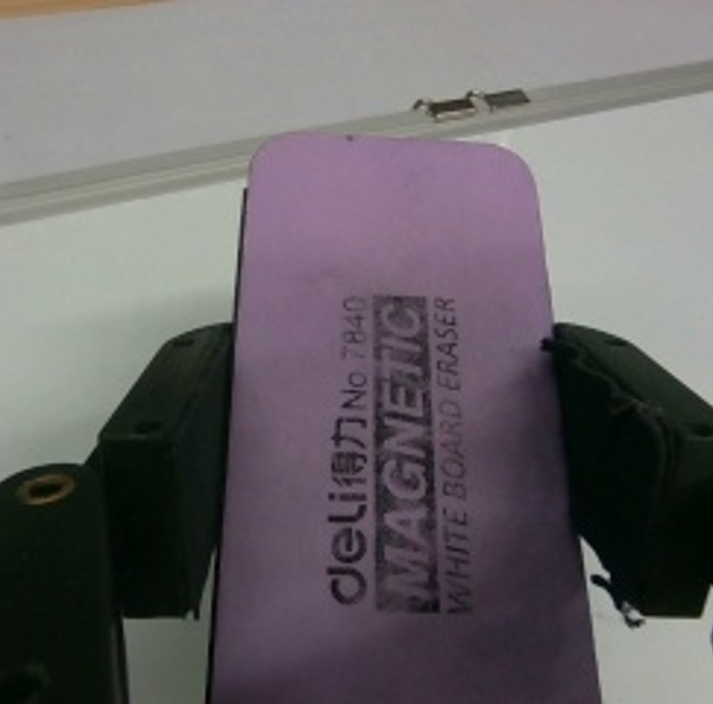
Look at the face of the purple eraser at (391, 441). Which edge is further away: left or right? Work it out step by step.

Normal (right, down, forward): [0.10, -0.37, -0.92]
Result: Right.

